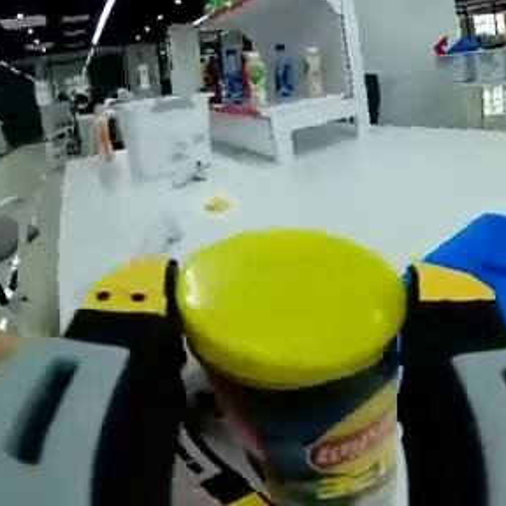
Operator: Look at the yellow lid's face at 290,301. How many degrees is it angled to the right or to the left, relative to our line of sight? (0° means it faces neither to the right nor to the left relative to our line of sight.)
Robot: 5° to the right
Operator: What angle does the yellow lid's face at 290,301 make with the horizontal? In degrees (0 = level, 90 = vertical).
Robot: 17°
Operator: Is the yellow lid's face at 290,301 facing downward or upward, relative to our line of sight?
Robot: Upward
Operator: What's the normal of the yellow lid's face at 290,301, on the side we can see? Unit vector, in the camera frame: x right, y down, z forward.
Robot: [0.02, -0.76, -0.65]
